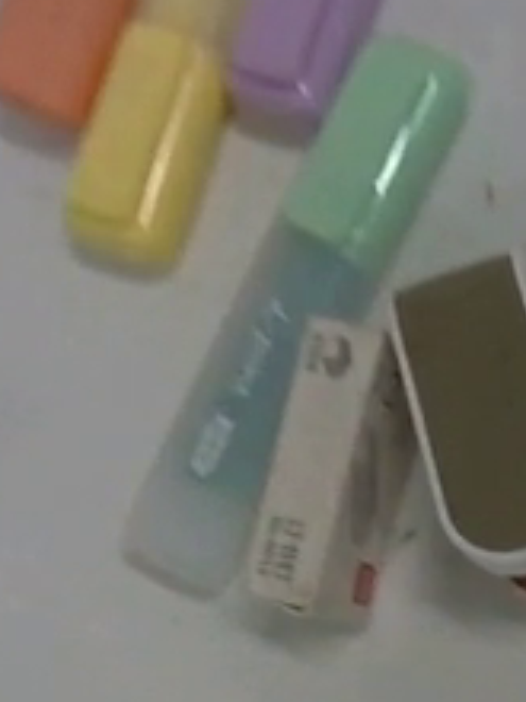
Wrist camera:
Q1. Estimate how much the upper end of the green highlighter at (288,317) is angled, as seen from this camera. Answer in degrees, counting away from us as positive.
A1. 4

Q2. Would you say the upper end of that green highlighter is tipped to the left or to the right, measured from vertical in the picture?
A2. Right

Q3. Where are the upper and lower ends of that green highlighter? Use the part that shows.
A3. (436,47) and (148,574)

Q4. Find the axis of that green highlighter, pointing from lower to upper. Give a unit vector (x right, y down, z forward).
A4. x=0.49, y=-0.87, z=0.04

